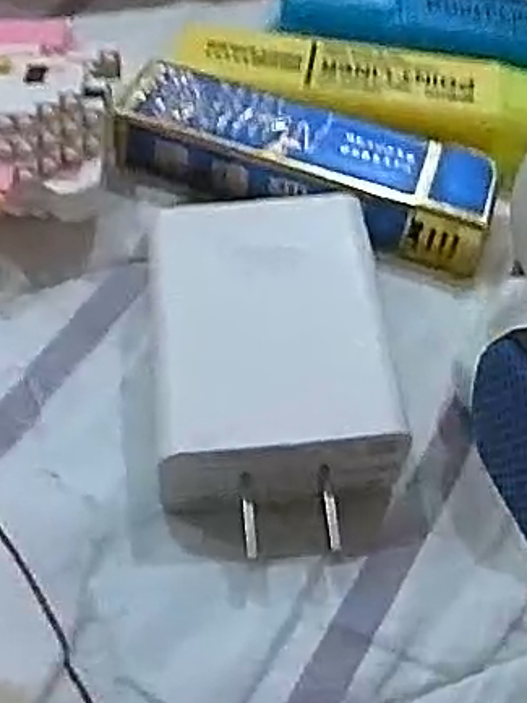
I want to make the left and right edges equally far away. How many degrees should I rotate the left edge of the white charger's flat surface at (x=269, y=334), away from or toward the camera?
Turn it 4 degrees away from the camera.

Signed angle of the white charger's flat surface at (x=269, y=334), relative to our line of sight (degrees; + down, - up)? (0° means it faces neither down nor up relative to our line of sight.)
-33

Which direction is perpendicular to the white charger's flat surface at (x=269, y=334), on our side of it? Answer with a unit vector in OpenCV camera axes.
[0.06, -0.53, -0.85]

